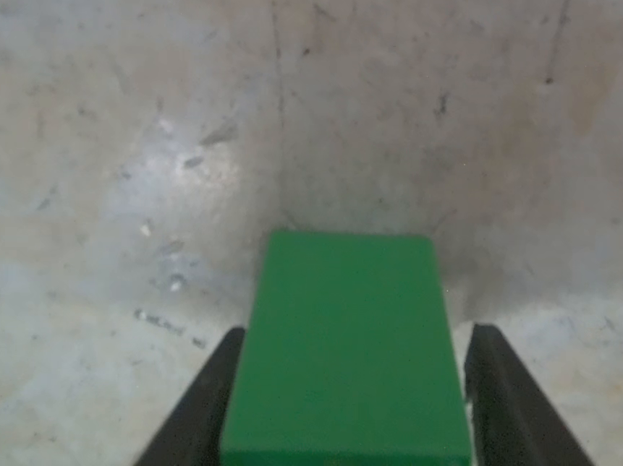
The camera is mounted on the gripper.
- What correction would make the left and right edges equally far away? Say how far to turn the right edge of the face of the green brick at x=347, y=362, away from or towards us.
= Turn it 4 deg towards us
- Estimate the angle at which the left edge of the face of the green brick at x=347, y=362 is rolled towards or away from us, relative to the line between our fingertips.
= 4 deg towards
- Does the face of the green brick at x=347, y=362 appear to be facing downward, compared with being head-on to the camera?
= No
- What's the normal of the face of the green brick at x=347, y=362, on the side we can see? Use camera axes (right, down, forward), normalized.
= (0.02, -0.74, -0.67)
